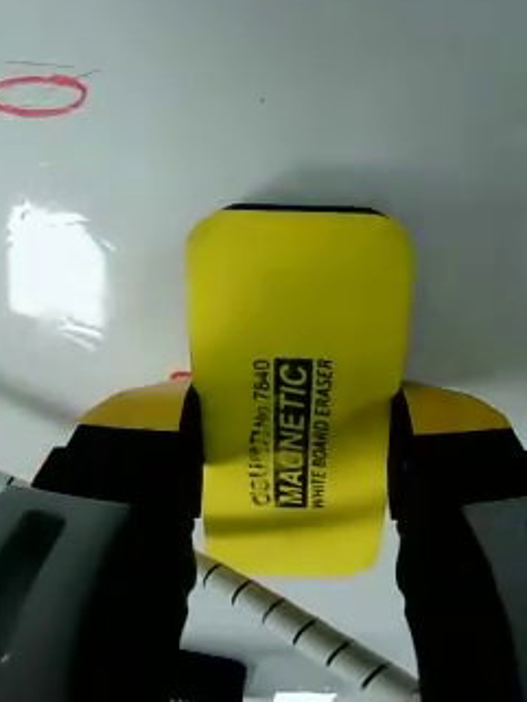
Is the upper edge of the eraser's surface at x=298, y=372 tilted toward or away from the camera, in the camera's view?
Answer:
toward
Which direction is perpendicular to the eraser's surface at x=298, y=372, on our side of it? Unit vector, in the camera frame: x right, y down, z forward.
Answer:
(-0.05, 0.25, -0.97)
